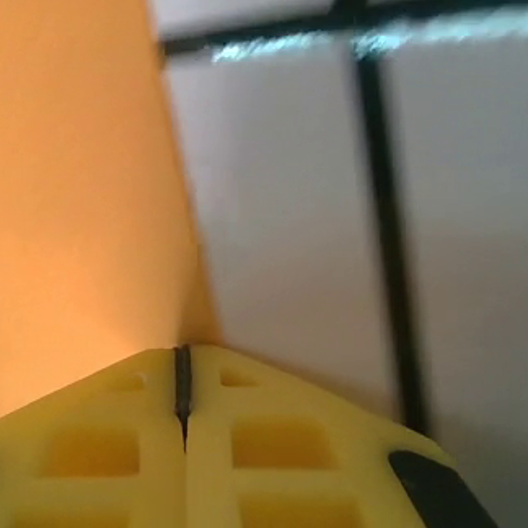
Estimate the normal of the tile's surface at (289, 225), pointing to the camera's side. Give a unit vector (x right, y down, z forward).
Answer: [-0.52, 0.40, -0.76]
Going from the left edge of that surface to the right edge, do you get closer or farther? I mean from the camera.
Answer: closer
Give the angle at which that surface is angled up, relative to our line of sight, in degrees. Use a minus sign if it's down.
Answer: -24
